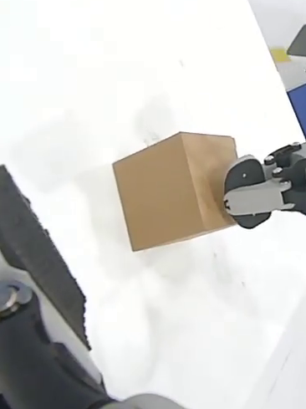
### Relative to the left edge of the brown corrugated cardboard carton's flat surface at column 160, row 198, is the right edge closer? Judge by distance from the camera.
yes

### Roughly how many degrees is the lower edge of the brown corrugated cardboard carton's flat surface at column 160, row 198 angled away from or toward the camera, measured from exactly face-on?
7° away

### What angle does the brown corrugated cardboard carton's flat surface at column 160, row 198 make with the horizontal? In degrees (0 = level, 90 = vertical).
88°

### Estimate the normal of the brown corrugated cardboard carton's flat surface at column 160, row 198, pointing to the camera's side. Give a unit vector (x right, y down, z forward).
x=-0.65, y=0.10, z=-0.75

